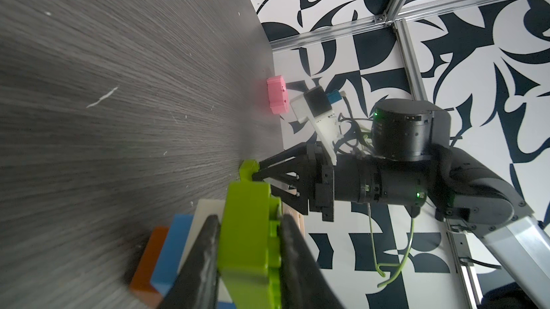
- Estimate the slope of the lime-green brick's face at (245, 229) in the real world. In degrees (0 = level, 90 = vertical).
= 78 degrees
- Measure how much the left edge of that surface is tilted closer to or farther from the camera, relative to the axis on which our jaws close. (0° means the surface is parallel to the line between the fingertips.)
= 6 degrees farther
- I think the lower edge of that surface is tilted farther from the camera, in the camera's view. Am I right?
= no
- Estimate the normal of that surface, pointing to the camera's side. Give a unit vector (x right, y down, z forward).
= x=0.00, y=-0.51, z=-0.86
